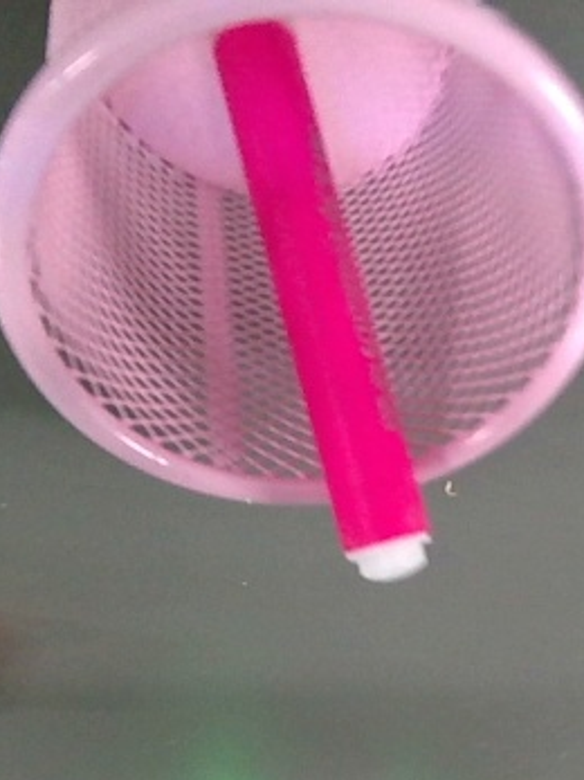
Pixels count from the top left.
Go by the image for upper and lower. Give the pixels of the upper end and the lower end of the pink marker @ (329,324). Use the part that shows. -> (245,24) and (400,578)
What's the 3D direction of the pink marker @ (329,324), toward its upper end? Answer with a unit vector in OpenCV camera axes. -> (-0.25, -0.95, 0.22)
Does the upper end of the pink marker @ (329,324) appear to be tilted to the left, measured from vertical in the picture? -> Yes
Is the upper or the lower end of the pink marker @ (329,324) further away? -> The upper end
